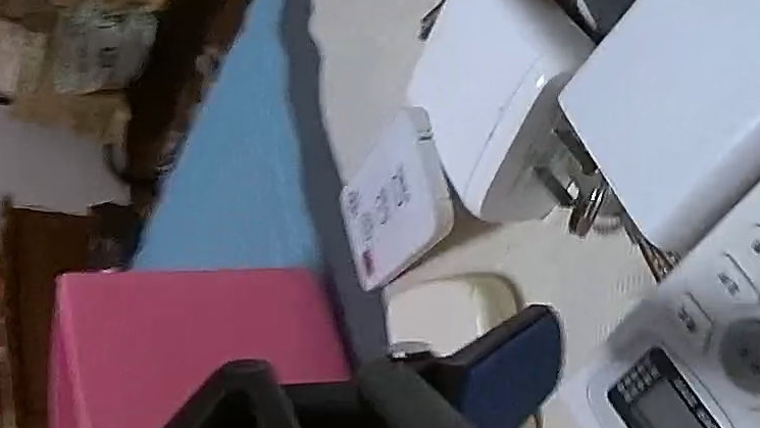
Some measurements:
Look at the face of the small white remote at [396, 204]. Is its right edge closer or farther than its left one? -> Closer.
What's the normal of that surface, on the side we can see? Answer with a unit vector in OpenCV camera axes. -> (-0.92, 0.14, -0.36)
